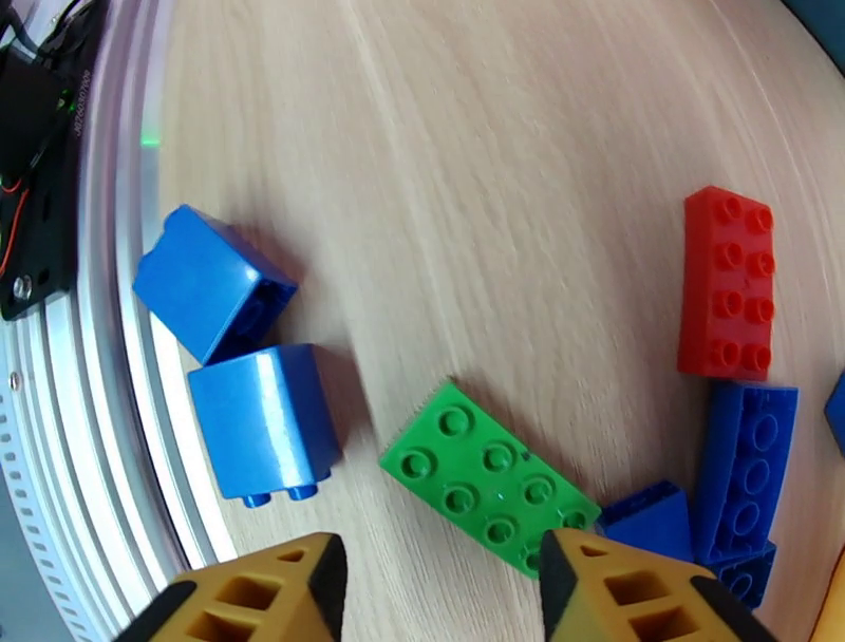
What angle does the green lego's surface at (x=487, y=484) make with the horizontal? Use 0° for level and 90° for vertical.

1°

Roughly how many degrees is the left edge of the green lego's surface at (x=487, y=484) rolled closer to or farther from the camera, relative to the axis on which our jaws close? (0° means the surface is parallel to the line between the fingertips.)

1° farther from the camera

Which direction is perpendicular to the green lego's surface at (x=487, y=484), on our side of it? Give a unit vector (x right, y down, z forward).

x=-0.06, y=-0.02, z=-1.00

